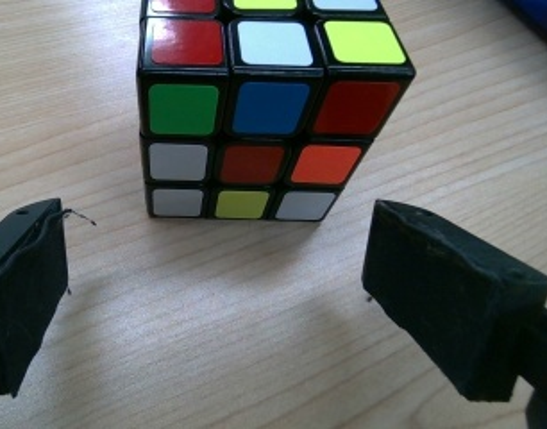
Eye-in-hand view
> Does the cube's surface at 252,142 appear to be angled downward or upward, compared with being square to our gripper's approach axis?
Downward.
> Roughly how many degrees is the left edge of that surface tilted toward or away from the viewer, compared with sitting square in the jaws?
Away from the viewer by 1 degree.
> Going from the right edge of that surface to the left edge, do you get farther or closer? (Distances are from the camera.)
Closer.
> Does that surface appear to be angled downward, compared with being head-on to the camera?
Yes.
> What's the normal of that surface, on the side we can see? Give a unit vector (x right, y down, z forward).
x=0.12, y=0.80, z=-0.59
